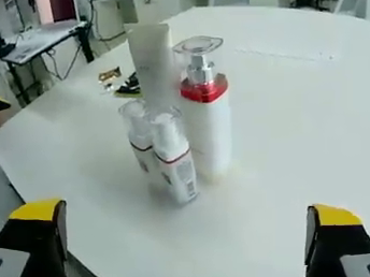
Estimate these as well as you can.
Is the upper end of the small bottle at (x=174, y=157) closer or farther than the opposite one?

closer

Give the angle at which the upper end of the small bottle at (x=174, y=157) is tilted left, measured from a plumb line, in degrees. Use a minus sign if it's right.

1

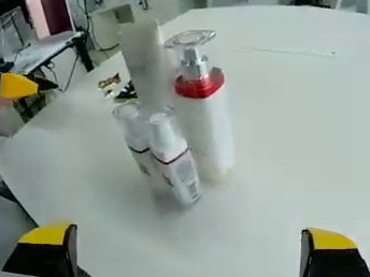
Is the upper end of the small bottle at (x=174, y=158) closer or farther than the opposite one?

closer

